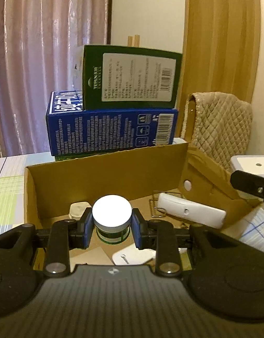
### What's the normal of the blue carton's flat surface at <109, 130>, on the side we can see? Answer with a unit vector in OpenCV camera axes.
(0.34, 0.54, -0.77)

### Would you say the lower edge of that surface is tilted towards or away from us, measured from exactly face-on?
Away from us.

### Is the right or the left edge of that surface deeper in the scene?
The right edge.

